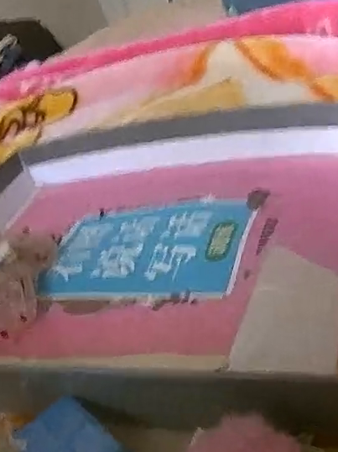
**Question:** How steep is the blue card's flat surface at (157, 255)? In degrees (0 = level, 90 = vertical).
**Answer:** 3 degrees

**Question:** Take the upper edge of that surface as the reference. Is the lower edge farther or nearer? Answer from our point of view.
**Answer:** Nearer

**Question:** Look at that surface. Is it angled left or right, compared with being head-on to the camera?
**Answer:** Left

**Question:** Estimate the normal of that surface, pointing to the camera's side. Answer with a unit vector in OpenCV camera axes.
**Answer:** x=-0.29, y=-0.80, z=-0.52

